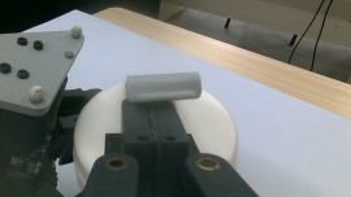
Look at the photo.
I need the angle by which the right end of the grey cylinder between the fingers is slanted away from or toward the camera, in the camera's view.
5° toward the camera
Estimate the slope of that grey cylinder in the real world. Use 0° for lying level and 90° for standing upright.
8°
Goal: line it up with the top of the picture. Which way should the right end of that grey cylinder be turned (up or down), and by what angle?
turn it 3° down
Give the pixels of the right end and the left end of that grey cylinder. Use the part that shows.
(201, 87) and (126, 91)
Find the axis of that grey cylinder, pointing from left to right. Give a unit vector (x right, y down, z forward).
(1.00, -0.05, -0.05)
